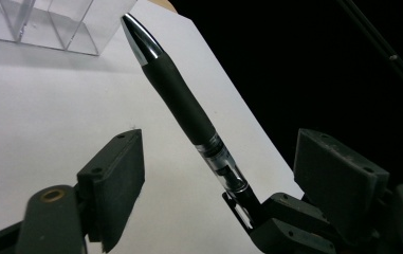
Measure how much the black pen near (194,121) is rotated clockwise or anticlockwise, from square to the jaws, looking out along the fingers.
Anticlockwise by 29°
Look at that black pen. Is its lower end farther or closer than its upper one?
Farther
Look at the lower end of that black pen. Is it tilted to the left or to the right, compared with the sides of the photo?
Right
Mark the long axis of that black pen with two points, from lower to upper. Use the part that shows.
(260,223) and (124,14)
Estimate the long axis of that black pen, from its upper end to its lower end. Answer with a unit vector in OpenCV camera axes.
(0.47, 0.74, 0.48)
